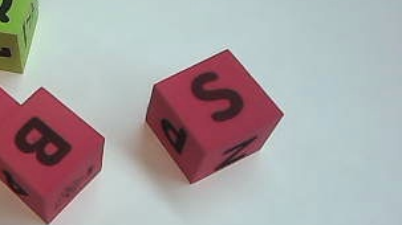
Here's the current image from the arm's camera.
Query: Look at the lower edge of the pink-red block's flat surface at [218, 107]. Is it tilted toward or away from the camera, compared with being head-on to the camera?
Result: Toward
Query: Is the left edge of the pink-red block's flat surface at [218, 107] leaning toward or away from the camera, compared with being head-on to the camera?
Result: Toward
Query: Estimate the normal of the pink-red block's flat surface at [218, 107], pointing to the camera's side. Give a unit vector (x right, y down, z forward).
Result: [0.16, -0.44, -0.88]
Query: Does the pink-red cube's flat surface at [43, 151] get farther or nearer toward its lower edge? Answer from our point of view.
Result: Nearer
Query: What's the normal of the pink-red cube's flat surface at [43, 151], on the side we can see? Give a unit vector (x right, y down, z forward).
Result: [0.18, -0.45, -0.87]
